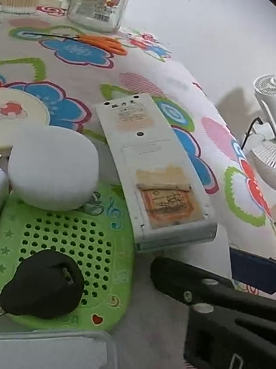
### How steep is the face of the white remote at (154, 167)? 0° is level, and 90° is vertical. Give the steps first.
Normal (right, down, forward): x=-0.04, y=-0.67, z=-0.74
Up: x=0.44, y=-0.58, z=-0.69
Result: 29 deg

